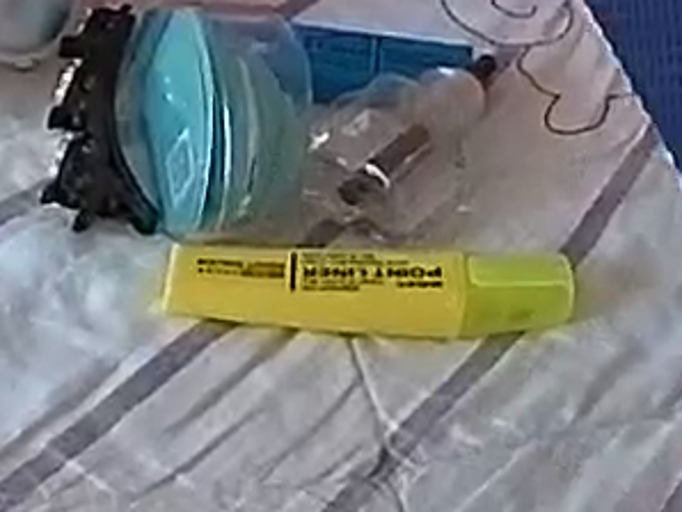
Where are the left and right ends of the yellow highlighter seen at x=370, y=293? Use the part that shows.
x=165, y=276 and x=575, y=297
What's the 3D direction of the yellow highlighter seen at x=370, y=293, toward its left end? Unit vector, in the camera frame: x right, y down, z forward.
[-0.99, -0.11, -0.07]
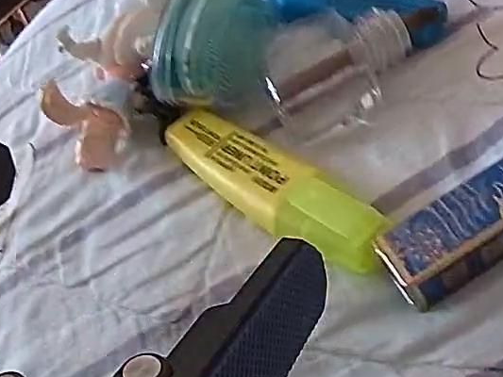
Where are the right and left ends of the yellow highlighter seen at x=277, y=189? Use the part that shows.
x=385, y=257 and x=174, y=115
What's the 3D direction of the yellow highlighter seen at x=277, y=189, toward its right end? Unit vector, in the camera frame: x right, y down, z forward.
[0.58, 0.39, -0.72]
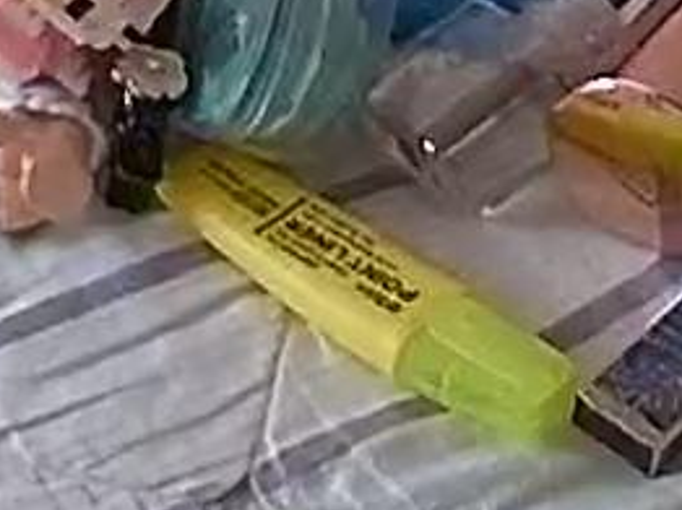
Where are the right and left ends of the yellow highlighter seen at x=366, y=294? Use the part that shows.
x=568, y=421 and x=171, y=154
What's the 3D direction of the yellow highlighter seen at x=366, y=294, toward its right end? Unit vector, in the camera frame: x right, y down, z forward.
[0.69, 0.49, -0.53]
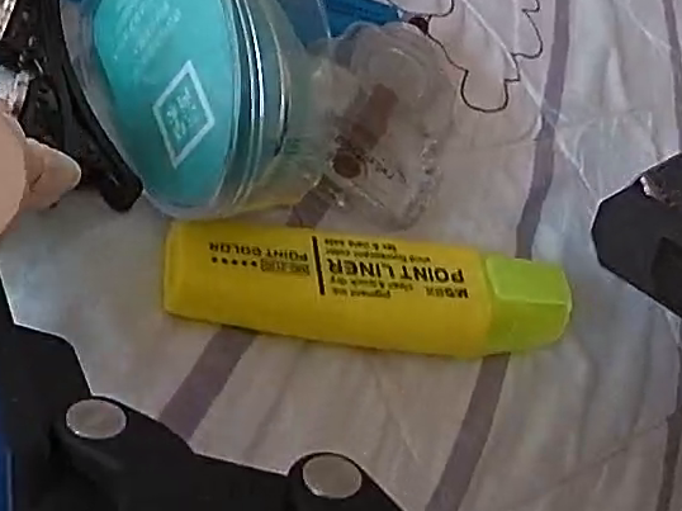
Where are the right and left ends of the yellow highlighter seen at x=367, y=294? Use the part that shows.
x=572, y=308 and x=158, y=269
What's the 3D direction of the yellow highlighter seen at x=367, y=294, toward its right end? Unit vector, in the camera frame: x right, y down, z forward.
[0.91, 0.12, 0.40]
